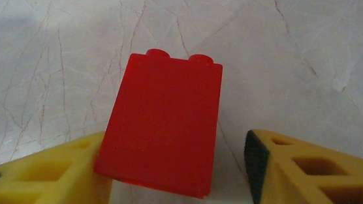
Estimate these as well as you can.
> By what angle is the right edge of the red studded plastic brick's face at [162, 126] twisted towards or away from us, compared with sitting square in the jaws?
2° towards us
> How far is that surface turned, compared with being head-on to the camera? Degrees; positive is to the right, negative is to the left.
-6
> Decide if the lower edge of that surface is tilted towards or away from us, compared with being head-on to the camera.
towards us
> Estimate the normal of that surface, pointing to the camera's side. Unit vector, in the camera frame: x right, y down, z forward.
(-0.04, -0.33, -0.94)
